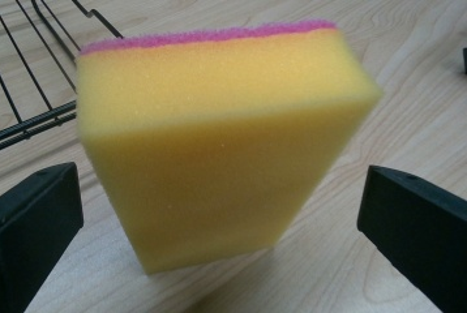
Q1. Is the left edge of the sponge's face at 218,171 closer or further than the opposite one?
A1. closer

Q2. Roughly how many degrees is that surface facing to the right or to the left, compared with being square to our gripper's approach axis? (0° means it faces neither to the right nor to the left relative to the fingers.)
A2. 14 deg right

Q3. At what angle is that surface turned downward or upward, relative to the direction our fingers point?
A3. 37 deg down

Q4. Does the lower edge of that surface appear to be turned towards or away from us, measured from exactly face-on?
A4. away

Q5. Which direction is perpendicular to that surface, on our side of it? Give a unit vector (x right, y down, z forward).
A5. (0.28, 0.80, -0.54)

